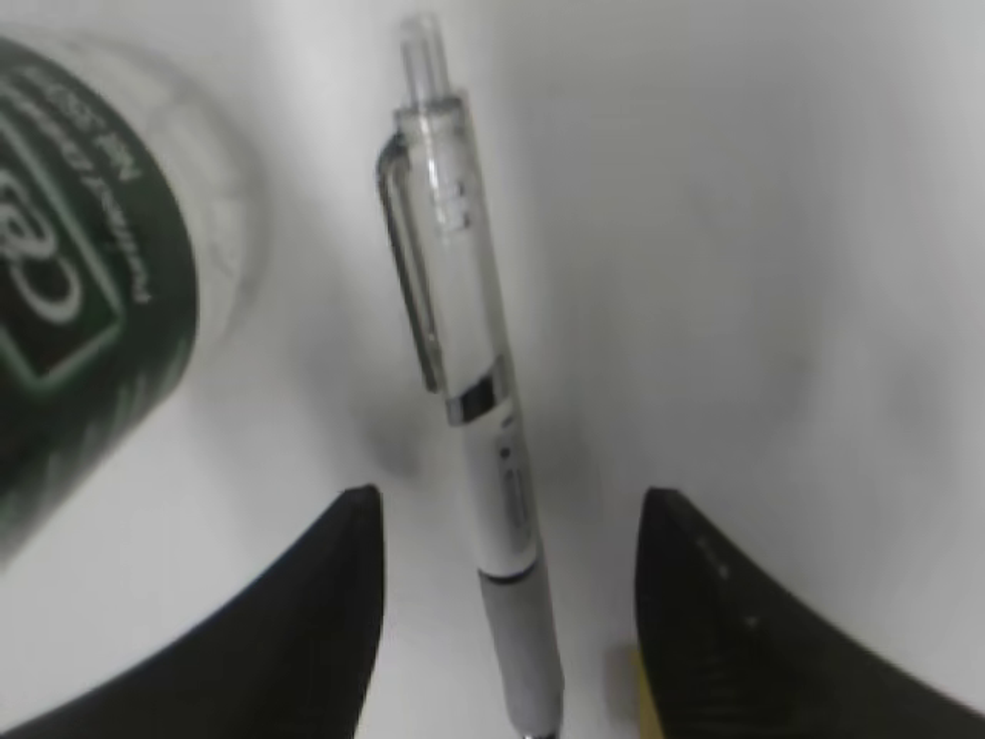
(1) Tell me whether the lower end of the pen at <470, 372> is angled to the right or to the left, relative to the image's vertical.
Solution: To the right.
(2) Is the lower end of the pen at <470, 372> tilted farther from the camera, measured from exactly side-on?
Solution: Yep.
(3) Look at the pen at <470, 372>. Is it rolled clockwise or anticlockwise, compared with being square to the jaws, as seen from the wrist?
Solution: Anticlockwise.
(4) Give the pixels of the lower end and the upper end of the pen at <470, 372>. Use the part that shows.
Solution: <544, 738> and <397, 18>
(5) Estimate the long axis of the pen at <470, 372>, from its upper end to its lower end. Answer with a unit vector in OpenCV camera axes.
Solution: [0.18, 0.91, 0.38]
